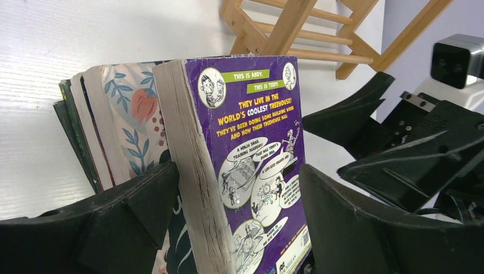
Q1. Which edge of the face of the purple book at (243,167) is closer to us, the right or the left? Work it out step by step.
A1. Normal (right, down, forward): [0.76, 0.03, -0.65]
Result: The left edge

